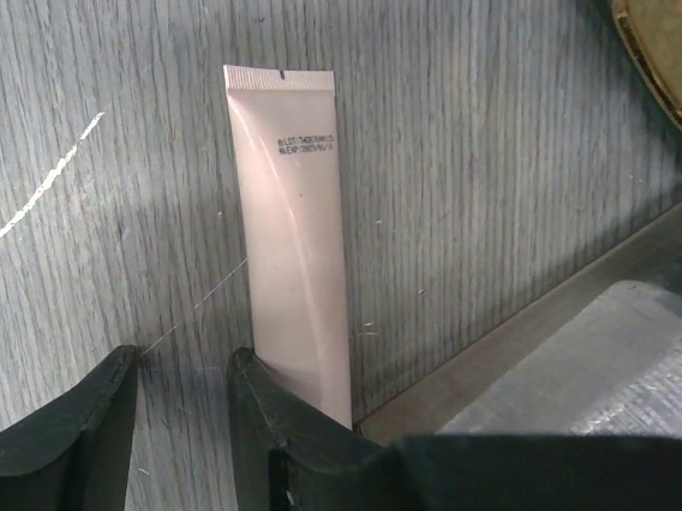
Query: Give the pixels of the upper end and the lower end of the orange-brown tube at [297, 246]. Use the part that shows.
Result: [276, 55] and [317, 428]
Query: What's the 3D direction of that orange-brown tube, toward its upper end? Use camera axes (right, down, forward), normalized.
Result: (-0.09, -0.96, -0.26)
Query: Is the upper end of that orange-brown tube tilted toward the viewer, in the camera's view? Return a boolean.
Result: True
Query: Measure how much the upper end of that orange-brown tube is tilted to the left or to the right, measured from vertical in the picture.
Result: Left by 6 degrees
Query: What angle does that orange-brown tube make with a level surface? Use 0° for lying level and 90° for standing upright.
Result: 4 degrees
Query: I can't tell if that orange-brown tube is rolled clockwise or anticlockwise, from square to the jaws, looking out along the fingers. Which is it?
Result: Anticlockwise
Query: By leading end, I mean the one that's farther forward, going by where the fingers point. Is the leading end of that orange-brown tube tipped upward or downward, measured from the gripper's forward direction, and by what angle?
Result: Up by 57 degrees
